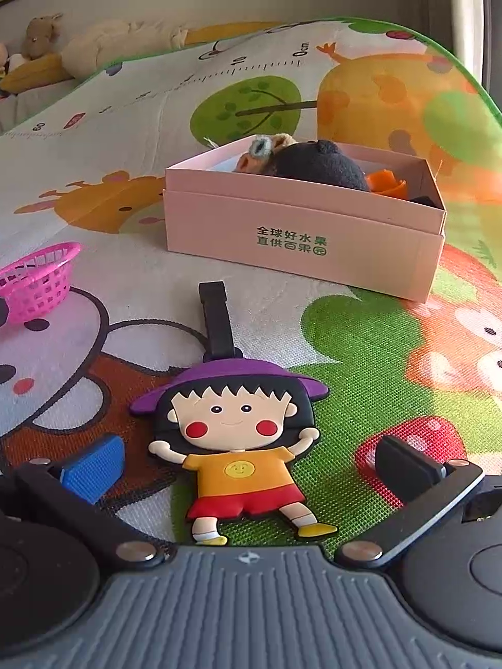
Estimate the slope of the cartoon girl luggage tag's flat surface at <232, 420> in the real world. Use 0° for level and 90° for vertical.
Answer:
1°
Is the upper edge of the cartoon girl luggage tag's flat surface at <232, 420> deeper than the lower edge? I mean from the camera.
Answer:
yes
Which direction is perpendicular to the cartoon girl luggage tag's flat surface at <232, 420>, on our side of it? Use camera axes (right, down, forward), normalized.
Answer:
(0.01, -0.78, -0.62)
